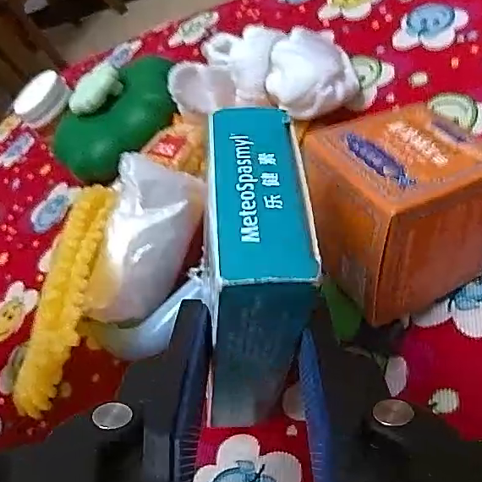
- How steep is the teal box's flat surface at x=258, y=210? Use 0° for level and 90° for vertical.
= 27 degrees
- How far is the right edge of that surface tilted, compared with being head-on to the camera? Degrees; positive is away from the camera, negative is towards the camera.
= 2
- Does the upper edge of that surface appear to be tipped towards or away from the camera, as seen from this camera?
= Away
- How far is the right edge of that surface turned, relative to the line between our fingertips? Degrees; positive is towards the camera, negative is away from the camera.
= -1
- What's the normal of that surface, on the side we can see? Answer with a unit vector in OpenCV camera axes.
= (0.00, -0.59, -0.81)
